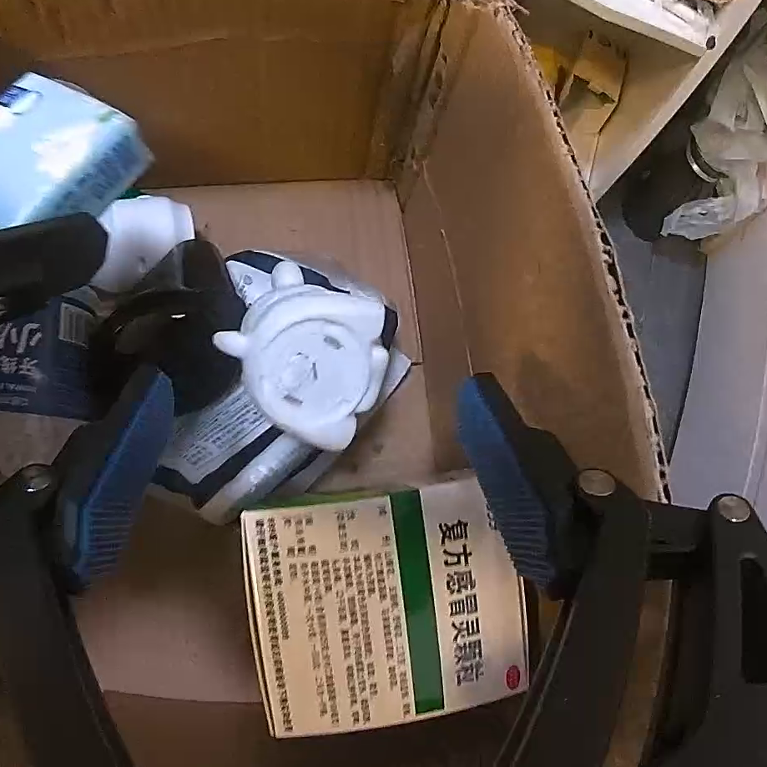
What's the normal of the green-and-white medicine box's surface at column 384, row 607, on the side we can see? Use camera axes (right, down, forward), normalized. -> x=0.13, y=-0.18, z=-0.97
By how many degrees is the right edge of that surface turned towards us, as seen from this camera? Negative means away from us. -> -8
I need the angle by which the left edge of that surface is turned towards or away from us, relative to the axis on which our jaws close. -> 0°
